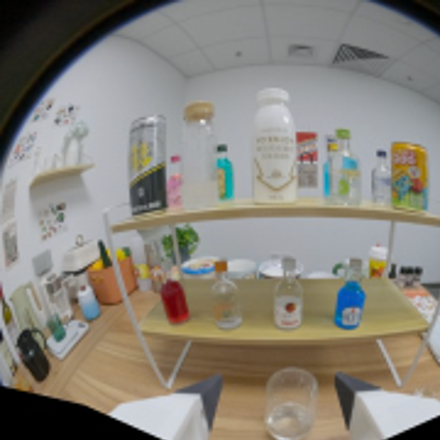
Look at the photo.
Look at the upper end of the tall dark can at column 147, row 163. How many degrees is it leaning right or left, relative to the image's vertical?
left by 1 deg
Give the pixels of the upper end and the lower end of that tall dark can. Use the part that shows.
column 149, row 117 and column 150, row 211
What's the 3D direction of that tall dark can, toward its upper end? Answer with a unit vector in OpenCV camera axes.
(-0.09, -0.98, -0.15)
